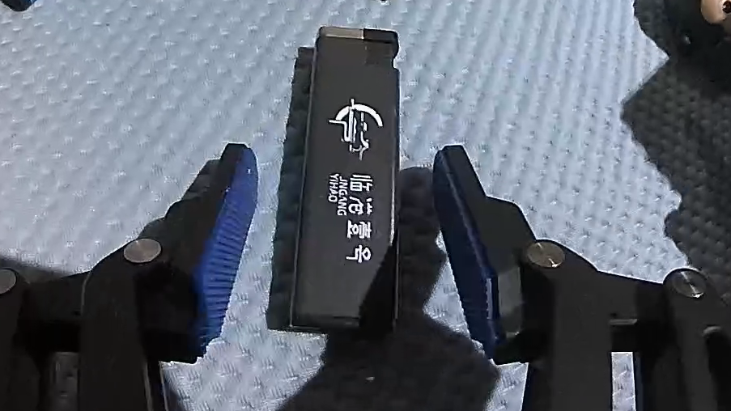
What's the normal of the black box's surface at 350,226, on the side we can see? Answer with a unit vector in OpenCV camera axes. x=0.13, y=-0.22, z=-0.97
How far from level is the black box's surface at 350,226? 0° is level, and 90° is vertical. 3 degrees
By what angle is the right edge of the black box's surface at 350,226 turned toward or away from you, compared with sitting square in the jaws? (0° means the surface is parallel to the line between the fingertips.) away from me by 4 degrees
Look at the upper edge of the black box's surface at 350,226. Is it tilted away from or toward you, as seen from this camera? away from me
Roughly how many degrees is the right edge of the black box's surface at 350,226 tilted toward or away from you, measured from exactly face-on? away from me by 6 degrees
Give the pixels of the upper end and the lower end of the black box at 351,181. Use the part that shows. 350,28 and 351,333
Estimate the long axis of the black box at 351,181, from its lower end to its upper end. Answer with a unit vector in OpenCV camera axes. x=-0.02, y=-0.97, z=0.23
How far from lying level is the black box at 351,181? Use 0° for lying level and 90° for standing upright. 2 degrees
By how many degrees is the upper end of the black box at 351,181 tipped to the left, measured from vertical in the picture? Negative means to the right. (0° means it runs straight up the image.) 0
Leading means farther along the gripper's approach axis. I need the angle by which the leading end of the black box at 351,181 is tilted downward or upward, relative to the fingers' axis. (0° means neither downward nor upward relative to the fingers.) upward by 41 degrees
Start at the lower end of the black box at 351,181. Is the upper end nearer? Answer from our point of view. no
